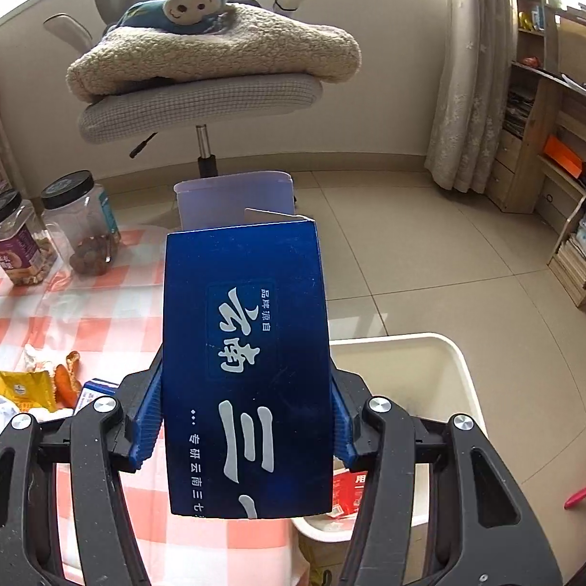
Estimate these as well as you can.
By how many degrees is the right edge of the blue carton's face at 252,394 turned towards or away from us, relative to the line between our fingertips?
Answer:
5° towards
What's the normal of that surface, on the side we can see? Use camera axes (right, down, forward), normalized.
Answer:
[0.07, -0.28, -0.96]
